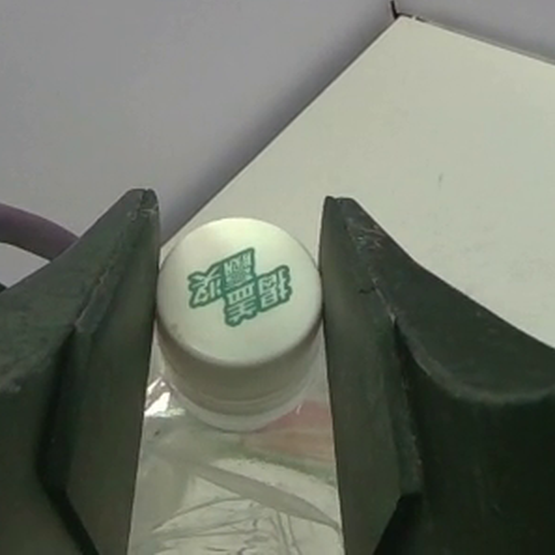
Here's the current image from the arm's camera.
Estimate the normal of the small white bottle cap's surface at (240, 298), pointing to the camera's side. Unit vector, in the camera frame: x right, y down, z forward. x=-0.04, y=-0.38, z=-0.92
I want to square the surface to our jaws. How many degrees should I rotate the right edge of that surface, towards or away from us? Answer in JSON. {"turn": "away", "degrees": 4}
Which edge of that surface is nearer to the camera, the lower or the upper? the lower edge
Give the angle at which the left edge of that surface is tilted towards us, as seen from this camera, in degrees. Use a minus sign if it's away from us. -5
